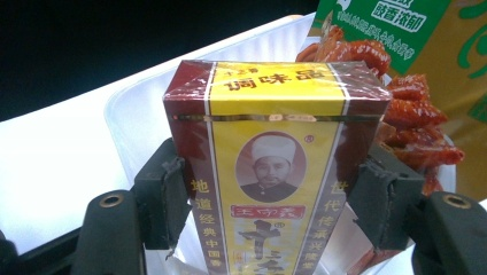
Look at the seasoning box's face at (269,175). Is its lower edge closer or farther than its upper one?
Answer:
Farther.
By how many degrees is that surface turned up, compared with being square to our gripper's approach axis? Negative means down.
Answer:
-21
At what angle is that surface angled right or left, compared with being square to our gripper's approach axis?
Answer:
Left by 1°.
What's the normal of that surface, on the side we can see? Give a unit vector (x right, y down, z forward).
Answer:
(-0.02, 0.61, -0.79)
